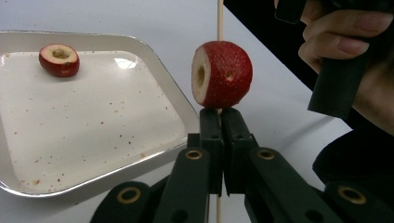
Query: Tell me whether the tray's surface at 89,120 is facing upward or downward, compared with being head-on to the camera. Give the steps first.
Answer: Normal (right, down, forward): (0.42, -0.60, -0.67)
Result: up
